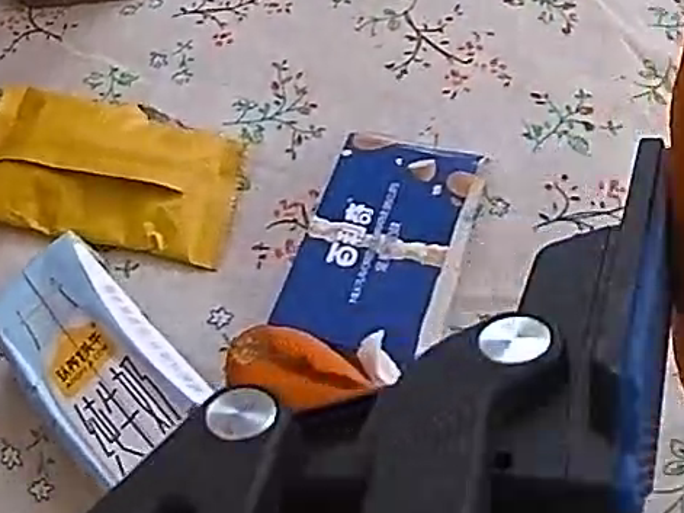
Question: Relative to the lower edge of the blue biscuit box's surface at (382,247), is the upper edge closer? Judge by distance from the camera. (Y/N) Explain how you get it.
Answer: Normal (right, down, forward): x=-0.15, y=-0.53, z=-0.83
Result: N

